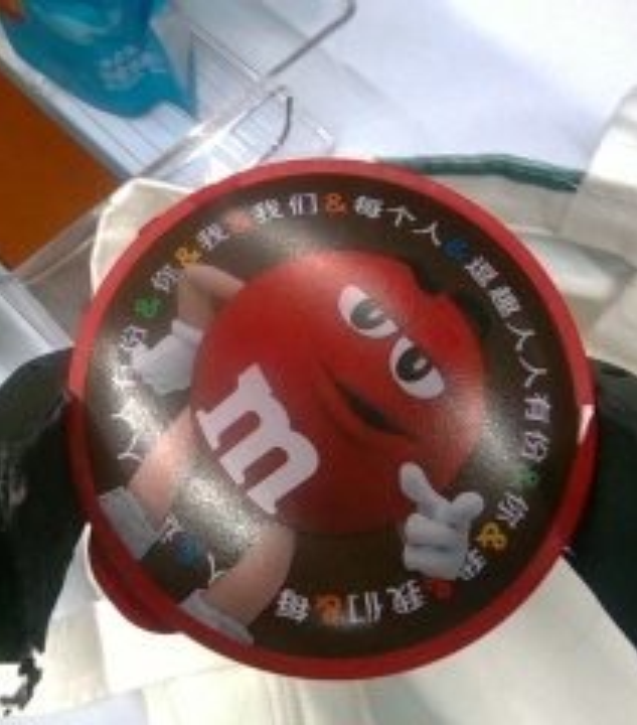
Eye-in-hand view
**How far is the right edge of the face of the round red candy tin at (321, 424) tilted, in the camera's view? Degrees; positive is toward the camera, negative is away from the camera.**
-2

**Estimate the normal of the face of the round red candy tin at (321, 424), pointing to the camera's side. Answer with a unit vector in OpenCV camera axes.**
x=0.04, y=-0.12, z=-0.99

